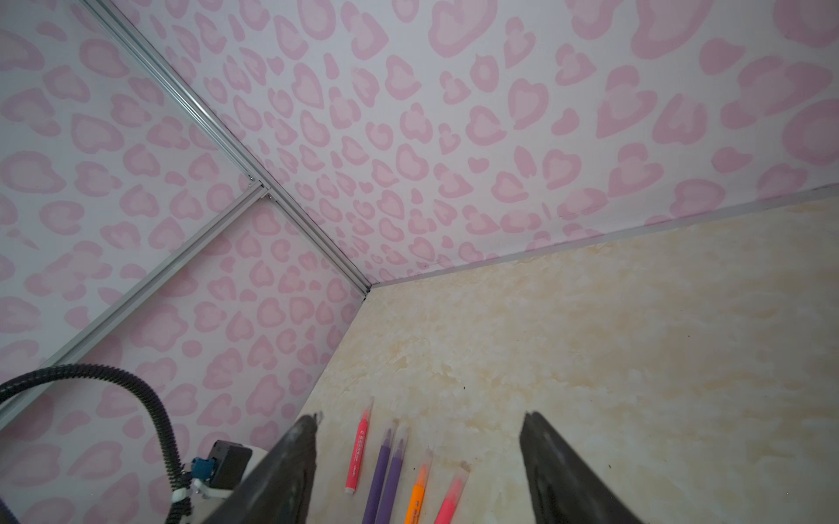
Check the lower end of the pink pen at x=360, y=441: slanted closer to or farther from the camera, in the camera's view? closer
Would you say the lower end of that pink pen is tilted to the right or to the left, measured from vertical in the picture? left
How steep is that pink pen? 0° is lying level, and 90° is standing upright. 2 degrees
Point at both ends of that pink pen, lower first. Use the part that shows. x=349, y=493 and x=370, y=396
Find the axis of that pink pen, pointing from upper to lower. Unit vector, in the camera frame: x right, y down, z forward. x=-0.07, y=0.55, z=-0.83
